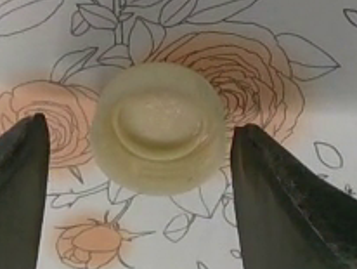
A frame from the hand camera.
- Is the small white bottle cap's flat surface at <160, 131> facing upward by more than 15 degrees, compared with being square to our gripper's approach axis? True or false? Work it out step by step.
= Normal (right, down, forward): [-0.04, 0.41, -0.91]
Fingers: [-0.02, -0.84, 0.54]
Result: True
